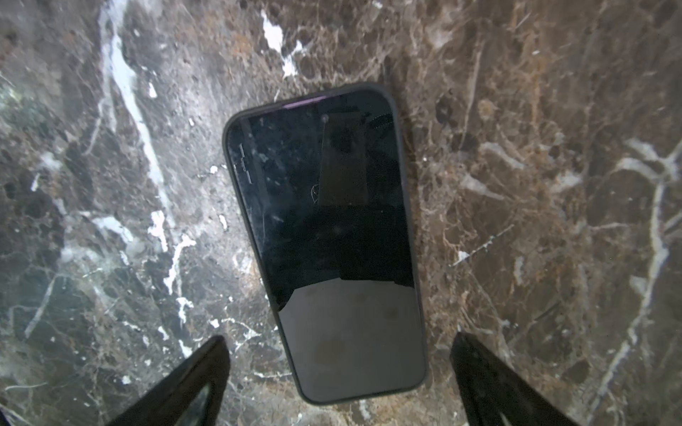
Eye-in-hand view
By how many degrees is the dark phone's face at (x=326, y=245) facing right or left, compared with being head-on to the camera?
0°
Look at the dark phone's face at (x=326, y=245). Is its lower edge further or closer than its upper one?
Further
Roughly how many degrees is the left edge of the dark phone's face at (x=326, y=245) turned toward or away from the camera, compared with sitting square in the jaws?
2° toward
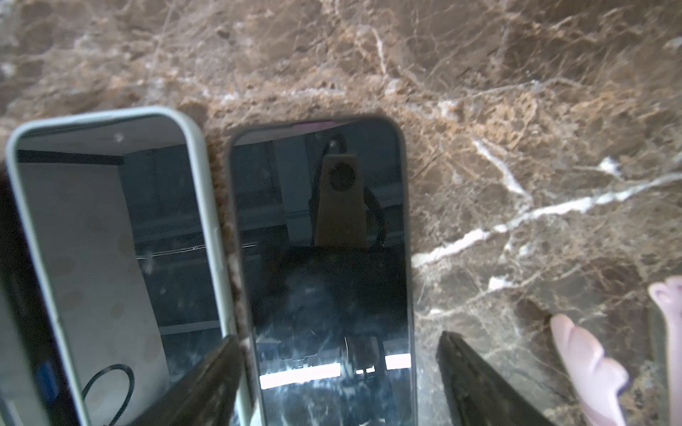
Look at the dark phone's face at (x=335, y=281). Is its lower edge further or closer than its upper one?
Further
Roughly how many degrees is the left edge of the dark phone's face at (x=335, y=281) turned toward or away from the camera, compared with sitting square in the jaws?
3° toward
